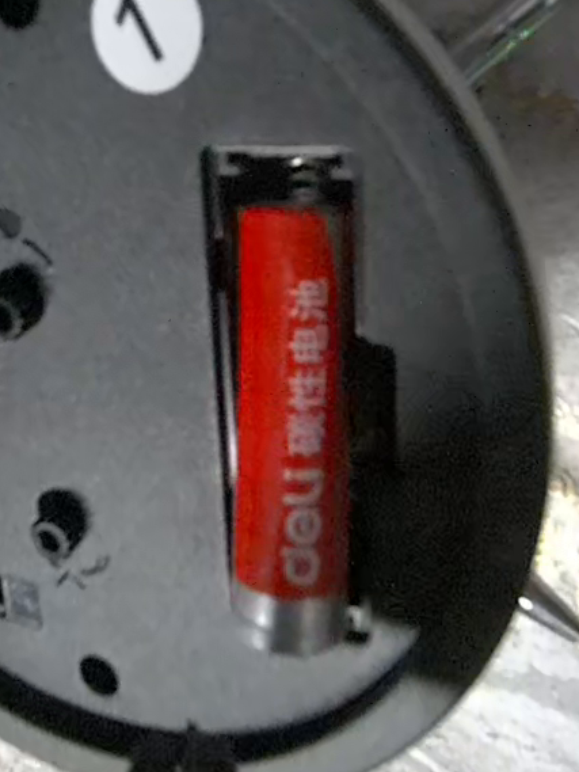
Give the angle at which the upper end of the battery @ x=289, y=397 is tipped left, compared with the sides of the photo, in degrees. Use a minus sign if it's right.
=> -1
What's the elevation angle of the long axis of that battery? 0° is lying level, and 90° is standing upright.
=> 9°.
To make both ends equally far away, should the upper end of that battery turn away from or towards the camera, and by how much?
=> Turn it away from the camera by 18°.
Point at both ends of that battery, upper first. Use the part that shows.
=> x=293, y=154 and x=283, y=654
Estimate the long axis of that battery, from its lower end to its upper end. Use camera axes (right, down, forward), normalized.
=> x=0.03, y=-0.96, z=-0.29
